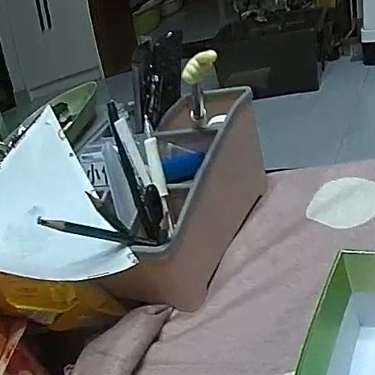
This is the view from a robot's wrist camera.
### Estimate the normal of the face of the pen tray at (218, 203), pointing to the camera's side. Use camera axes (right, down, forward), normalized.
[0.82, 0.06, -0.58]

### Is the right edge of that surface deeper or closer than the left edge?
deeper

